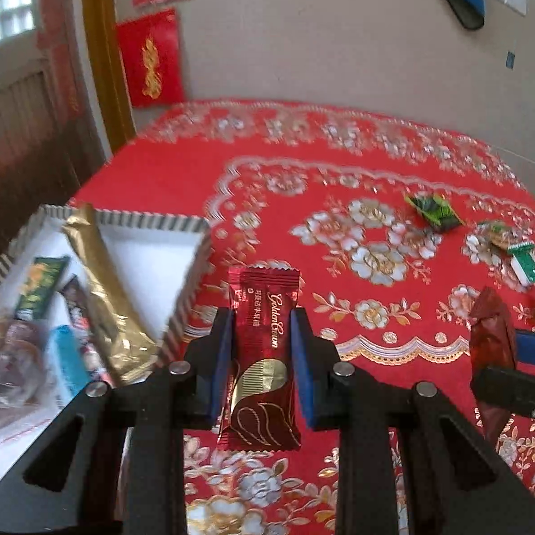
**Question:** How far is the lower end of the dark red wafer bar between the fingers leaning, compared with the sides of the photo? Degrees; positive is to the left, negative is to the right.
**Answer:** 3

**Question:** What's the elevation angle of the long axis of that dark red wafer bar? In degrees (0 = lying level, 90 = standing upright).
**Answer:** 10°

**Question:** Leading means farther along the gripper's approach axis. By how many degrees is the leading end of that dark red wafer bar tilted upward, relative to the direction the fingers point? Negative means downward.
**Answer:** 42

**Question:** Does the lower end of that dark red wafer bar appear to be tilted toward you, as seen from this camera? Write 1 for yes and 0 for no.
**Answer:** 1

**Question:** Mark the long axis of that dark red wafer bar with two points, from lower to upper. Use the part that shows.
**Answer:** x=256, y=451 and x=266, y=268

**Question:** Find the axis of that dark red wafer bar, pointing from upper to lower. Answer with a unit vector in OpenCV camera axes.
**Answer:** (-0.04, 0.87, -0.49)

